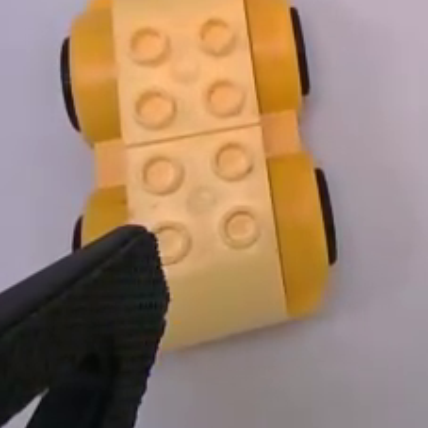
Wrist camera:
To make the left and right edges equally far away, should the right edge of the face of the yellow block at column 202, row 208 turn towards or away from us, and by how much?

Turn it 4 degrees away from us

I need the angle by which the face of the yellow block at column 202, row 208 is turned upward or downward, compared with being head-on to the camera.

6 degrees up

